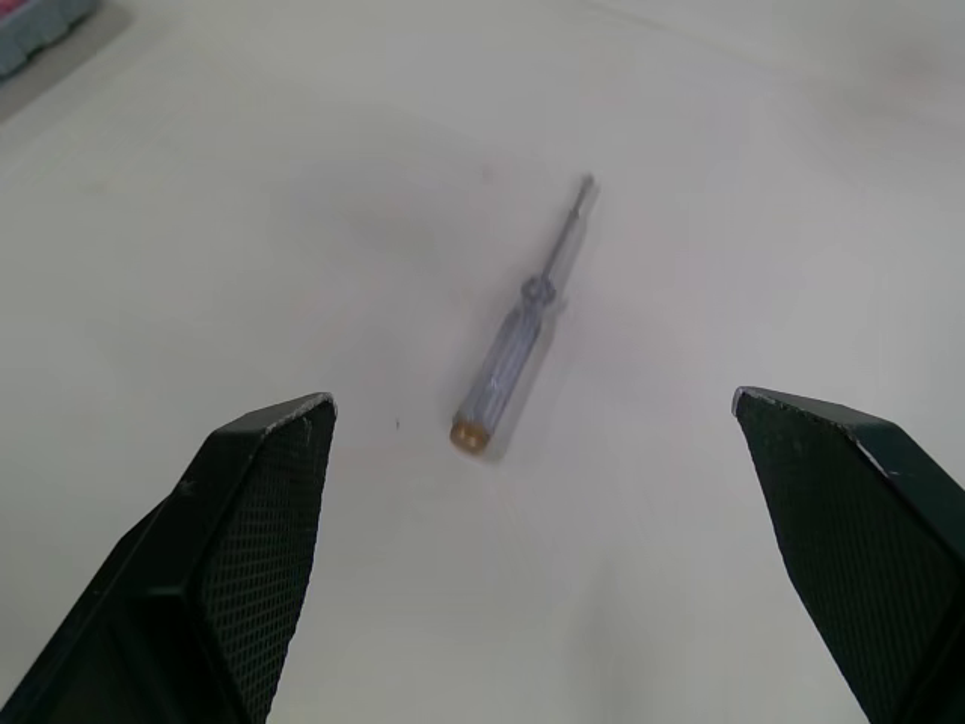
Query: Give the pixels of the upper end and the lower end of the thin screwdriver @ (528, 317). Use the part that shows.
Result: (597, 178) and (462, 450)
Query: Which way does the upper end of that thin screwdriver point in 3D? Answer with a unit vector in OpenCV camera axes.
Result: x=0.40, y=-0.77, z=0.50
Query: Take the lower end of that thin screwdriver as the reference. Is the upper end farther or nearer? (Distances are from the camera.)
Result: farther
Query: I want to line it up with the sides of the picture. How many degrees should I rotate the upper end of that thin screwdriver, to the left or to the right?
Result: turn it left by 26 degrees
